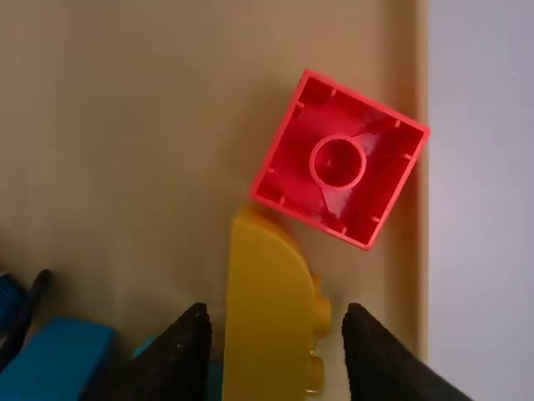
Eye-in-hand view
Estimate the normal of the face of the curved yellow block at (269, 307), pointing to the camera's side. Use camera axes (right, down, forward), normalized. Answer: x=-0.05, y=0.14, z=-0.99
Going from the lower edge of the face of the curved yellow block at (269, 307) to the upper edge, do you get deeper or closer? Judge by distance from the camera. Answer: closer
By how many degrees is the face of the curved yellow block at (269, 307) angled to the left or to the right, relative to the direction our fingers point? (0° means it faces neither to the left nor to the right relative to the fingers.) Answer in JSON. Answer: {"direction": "left", "degrees": 1}
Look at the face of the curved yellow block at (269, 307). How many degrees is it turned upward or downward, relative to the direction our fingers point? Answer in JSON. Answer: {"direction": "up", "degrees": 18}
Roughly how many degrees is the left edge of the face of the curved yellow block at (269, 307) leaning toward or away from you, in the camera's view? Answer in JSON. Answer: {"direction": "away", "degrees": 2}
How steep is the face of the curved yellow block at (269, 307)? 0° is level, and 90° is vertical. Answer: 2°
